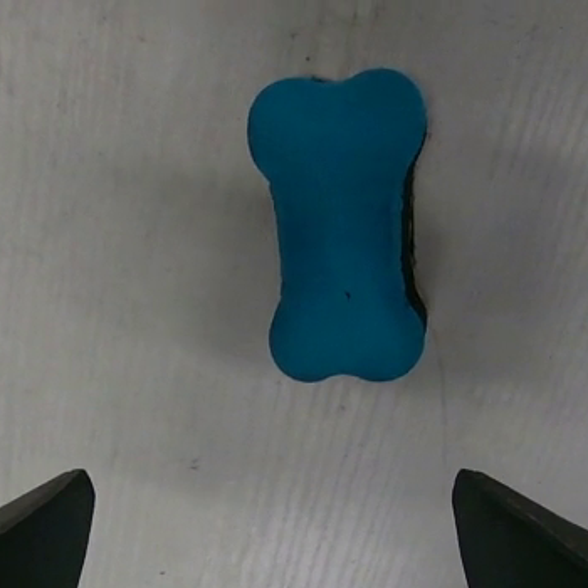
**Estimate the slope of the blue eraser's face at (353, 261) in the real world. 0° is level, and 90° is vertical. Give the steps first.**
Normal (right, down, forward): (-0.09, 0.26, -0.96)
Up: (-0.18, 0.25, -0.95)
Result: 5 degrees.

